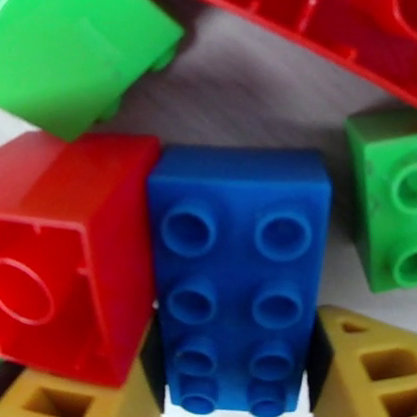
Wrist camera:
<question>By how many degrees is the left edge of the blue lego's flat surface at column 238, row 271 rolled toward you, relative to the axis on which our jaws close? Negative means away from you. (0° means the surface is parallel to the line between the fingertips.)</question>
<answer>-4</answer>
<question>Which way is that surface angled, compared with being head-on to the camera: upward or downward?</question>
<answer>Down</answer>
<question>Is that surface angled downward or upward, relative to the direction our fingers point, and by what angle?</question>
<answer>Up by 14°</answer>
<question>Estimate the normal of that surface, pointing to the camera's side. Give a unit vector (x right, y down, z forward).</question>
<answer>x=-0.15, y=0.43, z=-0.89</answer>
